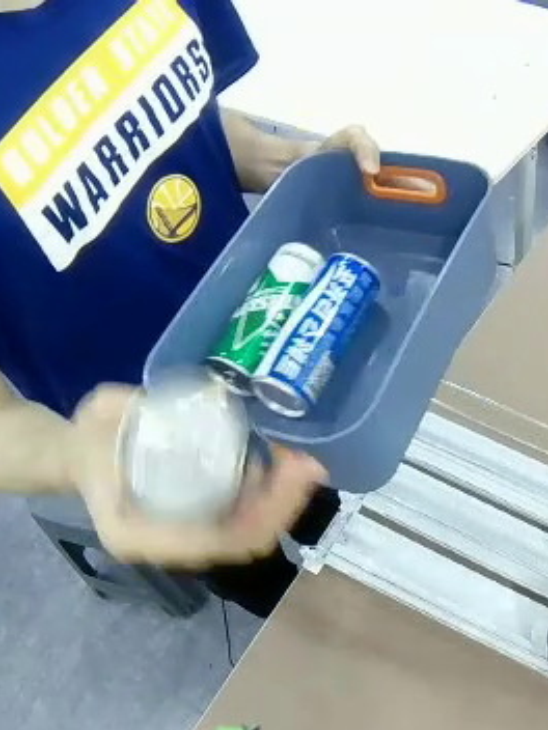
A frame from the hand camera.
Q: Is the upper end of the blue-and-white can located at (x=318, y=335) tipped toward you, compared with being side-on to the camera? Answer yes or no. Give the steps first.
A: Ends: upper (x=364, y=260); lower (x=273, y=411)
Axis, lower to upper (right, down, forward): (0.48, -0.81, 0.34)
Result: no
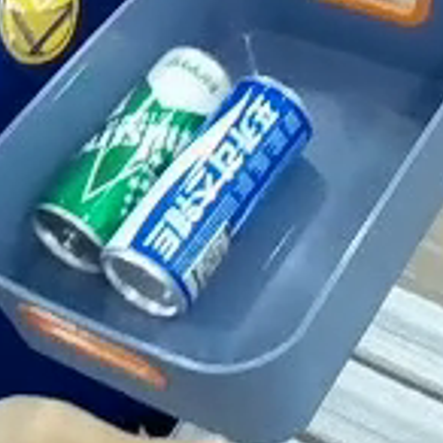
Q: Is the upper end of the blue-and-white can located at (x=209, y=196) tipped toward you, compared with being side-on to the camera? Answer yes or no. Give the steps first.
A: Ends: upper (x=290, y=92); lower (x=130, y=301)
Axis, lower to upper (right, down, forward): (0.53, -0.72, 0.44)
Result: no
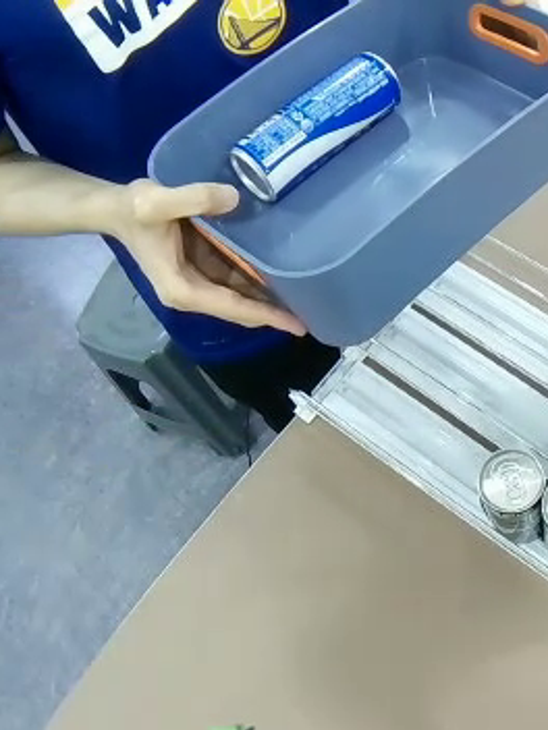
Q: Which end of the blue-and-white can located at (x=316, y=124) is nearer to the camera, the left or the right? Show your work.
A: Ends: left (x=242, y=182); right (x=393, y=69)
Axis, right to left (right, down, forward): (-0.73, 0.68, -0.08)
Result: left
